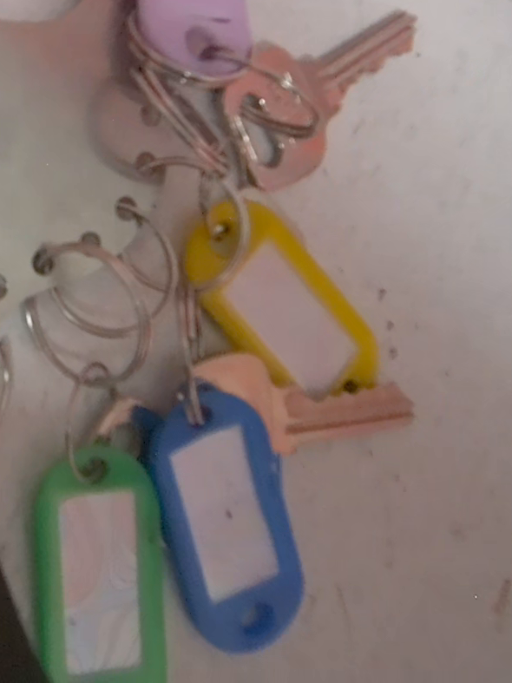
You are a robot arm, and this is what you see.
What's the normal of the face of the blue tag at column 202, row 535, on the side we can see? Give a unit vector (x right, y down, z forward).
(0.58, 0.13, -0.80)
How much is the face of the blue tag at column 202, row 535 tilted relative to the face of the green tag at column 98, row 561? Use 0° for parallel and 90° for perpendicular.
6°
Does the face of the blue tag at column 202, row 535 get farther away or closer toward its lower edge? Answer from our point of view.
farther away
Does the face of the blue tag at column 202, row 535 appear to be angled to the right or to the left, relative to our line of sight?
right
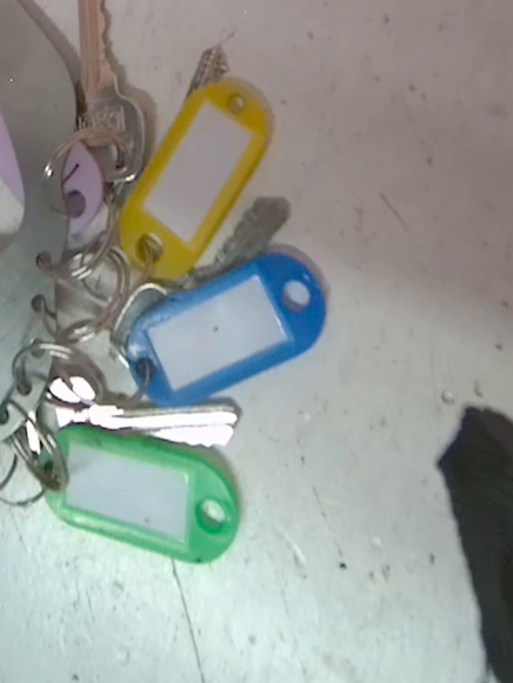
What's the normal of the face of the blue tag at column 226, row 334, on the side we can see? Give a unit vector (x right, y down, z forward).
(-0.15, 0.23, -0.96)
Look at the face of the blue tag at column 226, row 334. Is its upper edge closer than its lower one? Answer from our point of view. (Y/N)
Y
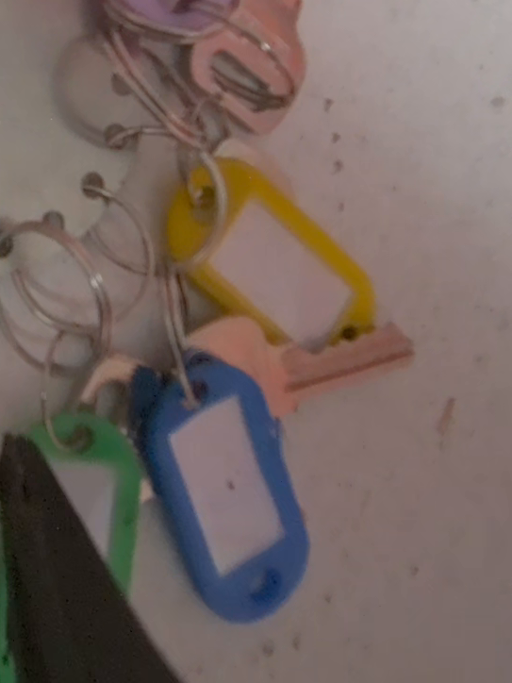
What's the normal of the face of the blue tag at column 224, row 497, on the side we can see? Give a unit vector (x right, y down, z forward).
(0.61, 0.26, -0.75)
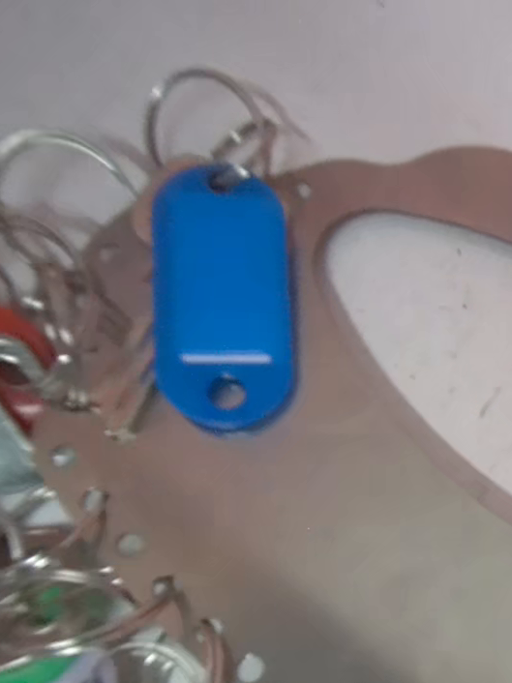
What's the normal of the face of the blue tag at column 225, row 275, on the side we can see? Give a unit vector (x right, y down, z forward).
(-0.26, -0.46, -0.85)
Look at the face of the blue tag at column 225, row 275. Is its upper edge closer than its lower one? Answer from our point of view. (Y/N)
N
